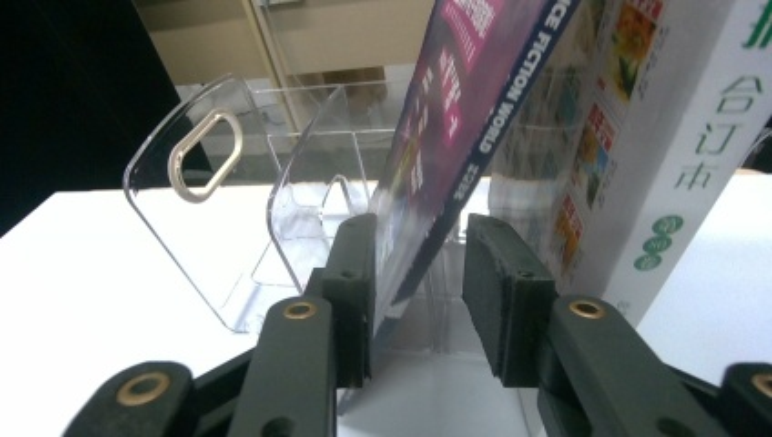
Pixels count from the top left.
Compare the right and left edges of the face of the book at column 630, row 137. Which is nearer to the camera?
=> Right
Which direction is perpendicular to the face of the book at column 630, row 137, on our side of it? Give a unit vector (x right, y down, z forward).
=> x=-1.00, y=0.01, z=0.09
